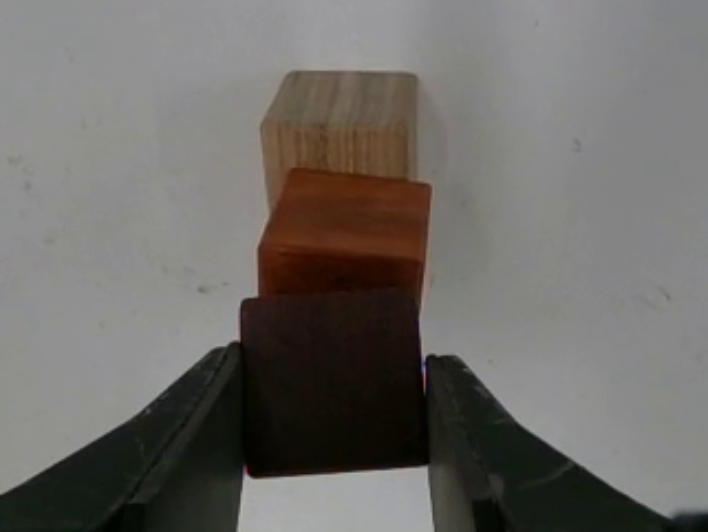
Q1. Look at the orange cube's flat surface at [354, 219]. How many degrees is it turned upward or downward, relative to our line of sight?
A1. 58° up

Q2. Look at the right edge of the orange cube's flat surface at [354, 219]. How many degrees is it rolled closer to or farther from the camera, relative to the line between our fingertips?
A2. 3° farther

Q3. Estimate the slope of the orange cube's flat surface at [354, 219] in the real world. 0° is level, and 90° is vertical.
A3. 89°

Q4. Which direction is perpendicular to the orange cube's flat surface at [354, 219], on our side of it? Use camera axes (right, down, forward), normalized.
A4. [0.03, -0.82, -0.57]

